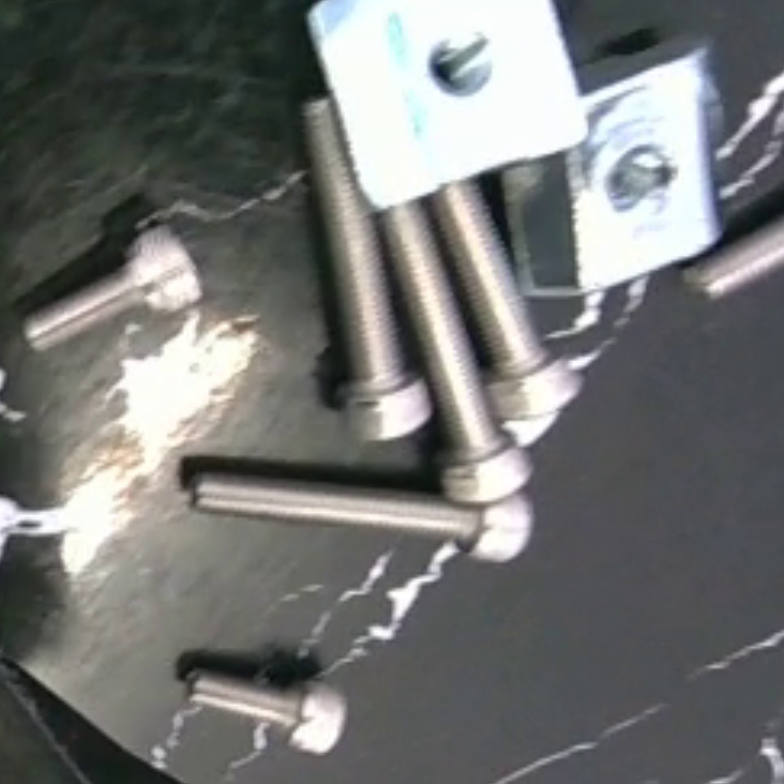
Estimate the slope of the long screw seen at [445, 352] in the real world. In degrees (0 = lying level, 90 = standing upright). 2°
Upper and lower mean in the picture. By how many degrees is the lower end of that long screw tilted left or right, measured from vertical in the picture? 19° right
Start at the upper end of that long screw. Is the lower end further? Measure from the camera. yep
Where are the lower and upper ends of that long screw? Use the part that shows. [495, 500] and [396, 206]
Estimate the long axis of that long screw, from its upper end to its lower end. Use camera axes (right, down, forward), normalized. [0.29, 0.84, 0.46]
